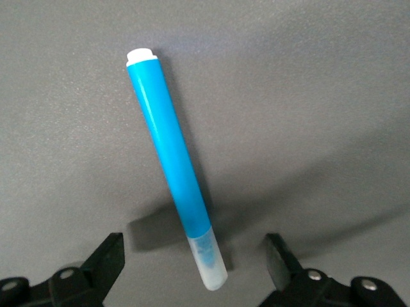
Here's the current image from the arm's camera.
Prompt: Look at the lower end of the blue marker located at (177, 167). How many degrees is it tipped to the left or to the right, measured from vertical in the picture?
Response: 18 deg to the right

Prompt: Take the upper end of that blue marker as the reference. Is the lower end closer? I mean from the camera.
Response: no

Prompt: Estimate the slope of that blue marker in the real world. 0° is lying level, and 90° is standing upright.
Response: 1 deg

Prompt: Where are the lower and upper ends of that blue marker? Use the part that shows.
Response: (217, 288) and (138, 48)

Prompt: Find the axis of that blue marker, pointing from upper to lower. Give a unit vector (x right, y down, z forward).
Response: [0.27, 0.93, 0.25]

